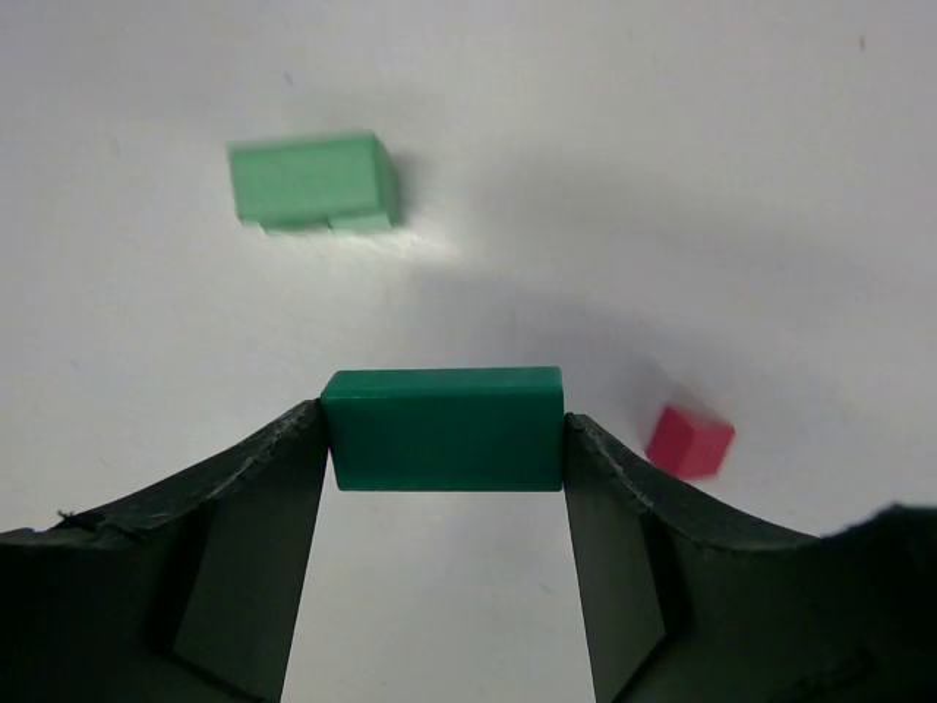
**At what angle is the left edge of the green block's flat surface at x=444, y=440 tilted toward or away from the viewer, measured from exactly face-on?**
away from the viewer by 6°

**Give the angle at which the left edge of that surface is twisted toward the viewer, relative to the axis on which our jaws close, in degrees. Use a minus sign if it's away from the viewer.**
-2

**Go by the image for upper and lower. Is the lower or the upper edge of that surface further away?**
the lower edge

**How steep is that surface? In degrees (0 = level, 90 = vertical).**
12°

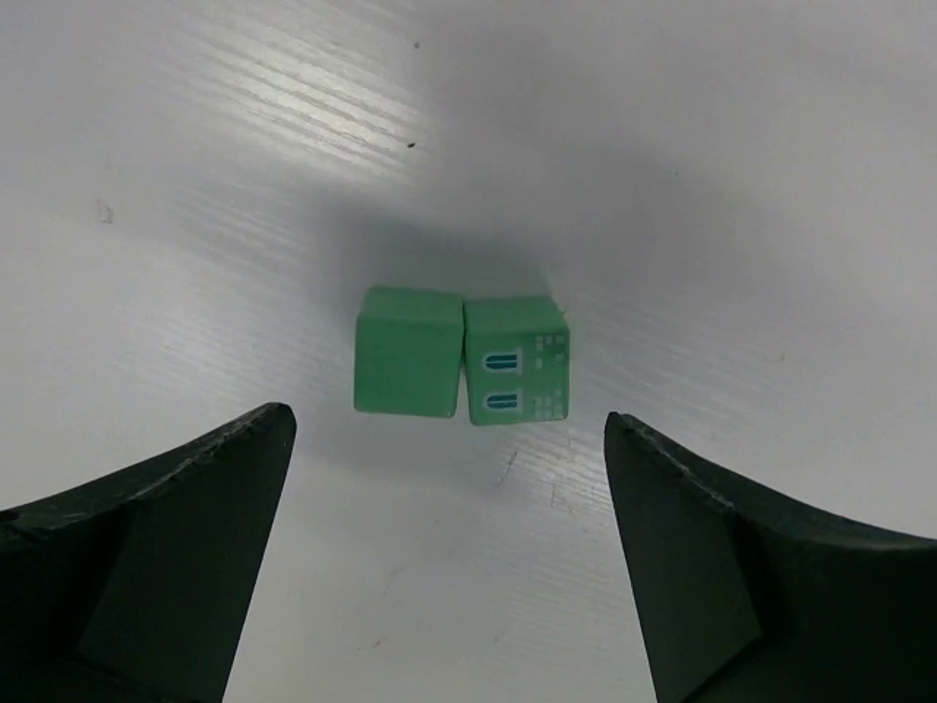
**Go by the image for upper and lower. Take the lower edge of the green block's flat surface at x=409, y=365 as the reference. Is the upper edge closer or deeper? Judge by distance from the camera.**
closer

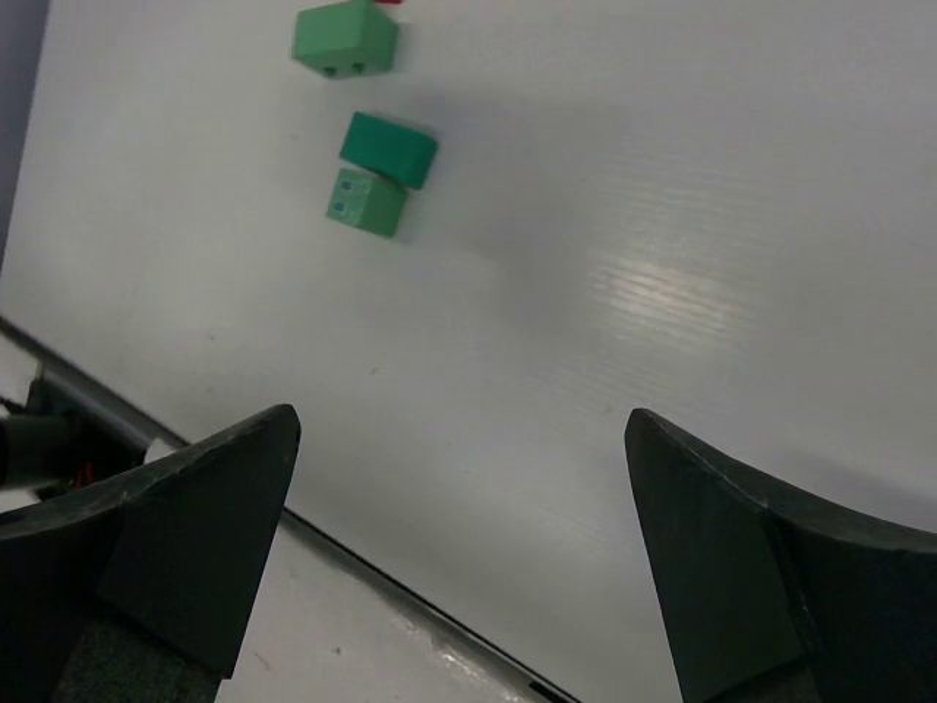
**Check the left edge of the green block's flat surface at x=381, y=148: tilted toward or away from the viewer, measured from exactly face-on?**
away from the viewer

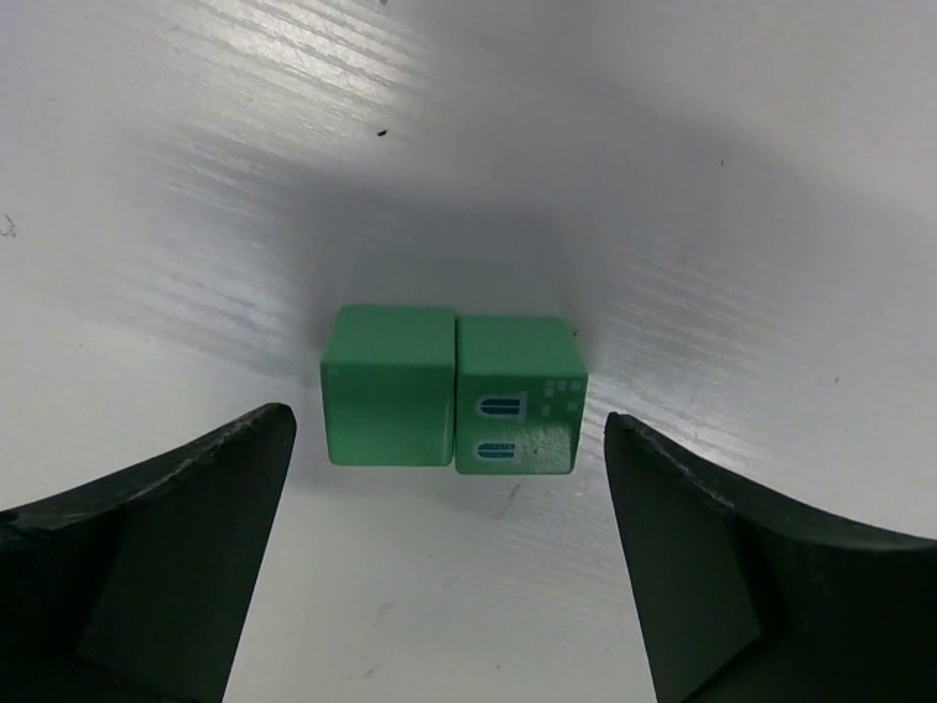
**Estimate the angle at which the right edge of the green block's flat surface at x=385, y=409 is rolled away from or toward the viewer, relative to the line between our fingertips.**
away from the viewer by 4°

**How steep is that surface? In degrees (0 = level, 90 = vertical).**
3°

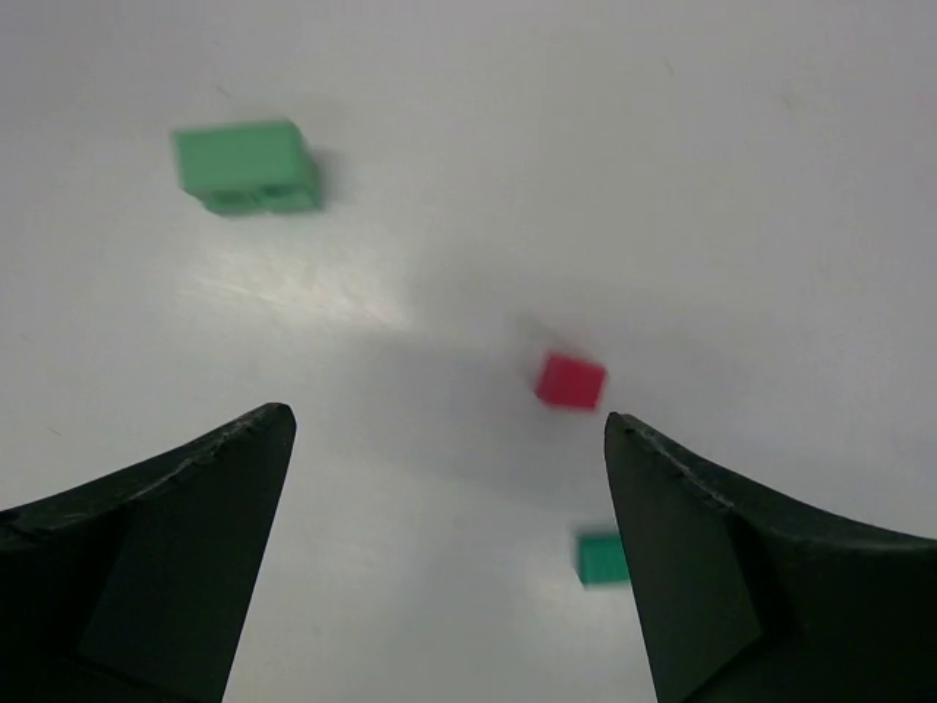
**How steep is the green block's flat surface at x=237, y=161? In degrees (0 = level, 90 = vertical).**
1°

